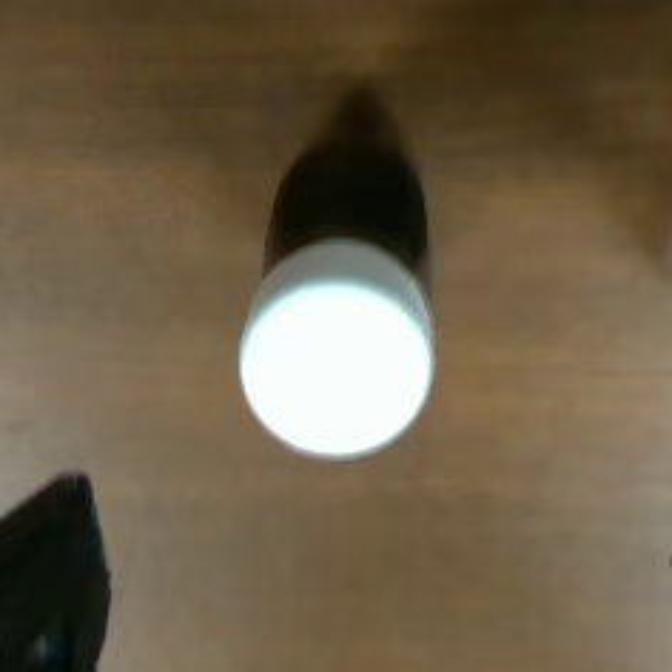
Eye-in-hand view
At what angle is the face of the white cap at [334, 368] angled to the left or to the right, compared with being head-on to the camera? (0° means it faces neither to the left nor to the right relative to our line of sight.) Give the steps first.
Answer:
Normal (right, down, forward): [-0.04, 0.34, -0.94]
Result: left by 3 degrees
